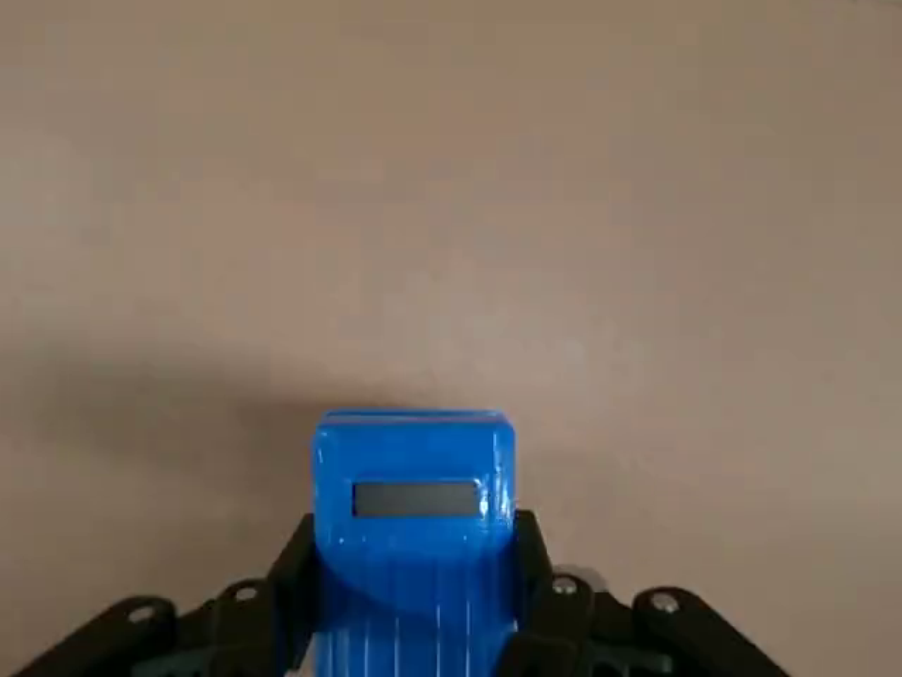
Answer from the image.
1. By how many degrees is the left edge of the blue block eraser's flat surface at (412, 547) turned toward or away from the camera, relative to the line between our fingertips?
5° toward.
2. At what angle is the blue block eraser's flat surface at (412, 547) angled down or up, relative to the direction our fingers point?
7° up.
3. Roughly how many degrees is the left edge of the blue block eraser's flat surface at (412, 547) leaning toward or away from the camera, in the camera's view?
1° toward.
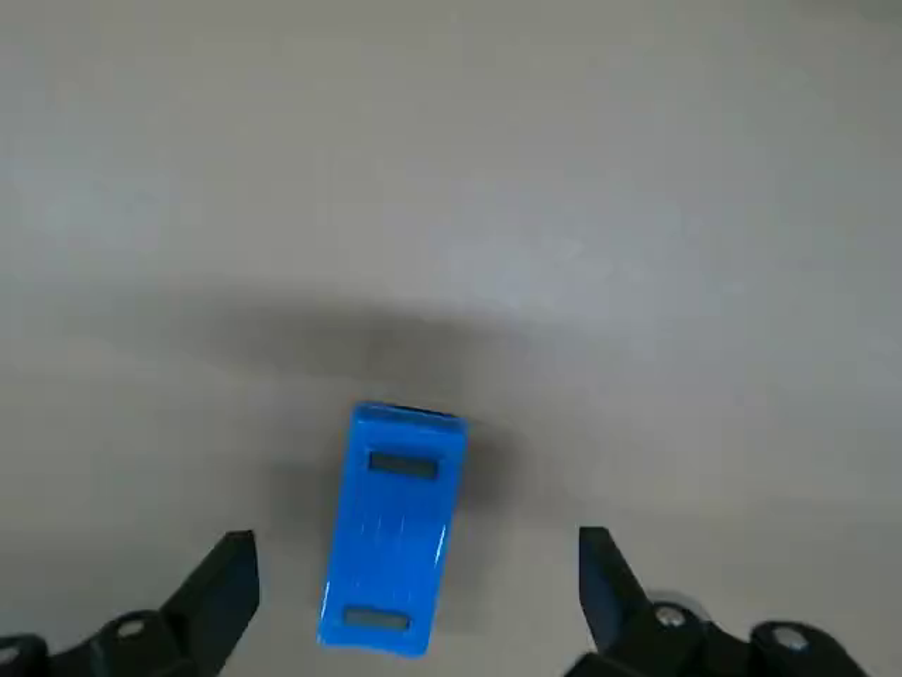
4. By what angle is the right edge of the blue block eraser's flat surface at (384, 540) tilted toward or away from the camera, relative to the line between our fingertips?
1° away.
